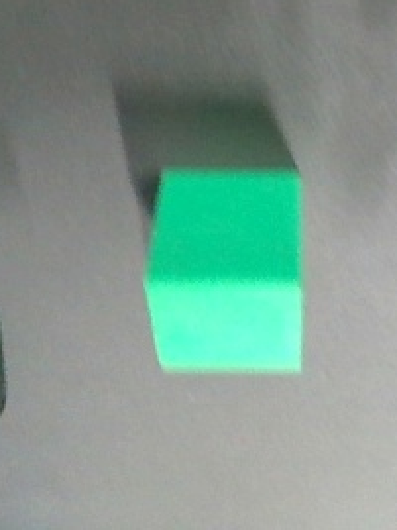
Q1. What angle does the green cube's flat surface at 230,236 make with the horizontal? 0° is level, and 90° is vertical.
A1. 86°

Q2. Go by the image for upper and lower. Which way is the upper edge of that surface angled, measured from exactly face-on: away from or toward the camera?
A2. away from the camera

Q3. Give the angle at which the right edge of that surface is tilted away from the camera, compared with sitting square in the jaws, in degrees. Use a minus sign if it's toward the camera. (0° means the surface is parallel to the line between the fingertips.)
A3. 3

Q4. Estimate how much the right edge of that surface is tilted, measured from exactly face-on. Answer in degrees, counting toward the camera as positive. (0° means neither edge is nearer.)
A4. 0

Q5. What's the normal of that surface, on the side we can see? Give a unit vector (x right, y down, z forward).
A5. (-0.02, -0.67, -0.74)

